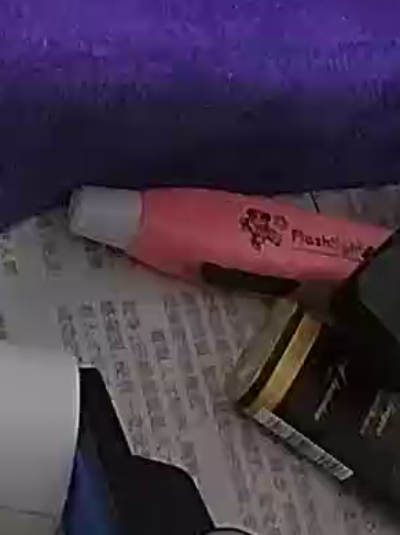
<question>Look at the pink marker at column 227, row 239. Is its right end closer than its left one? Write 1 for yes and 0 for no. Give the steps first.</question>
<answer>Ends: right column 384, row 263; left column 68, row 216
Axis, left to right (right, down, forward): x=0.95, y=0.14, z=0.28
Result: 0</answer>
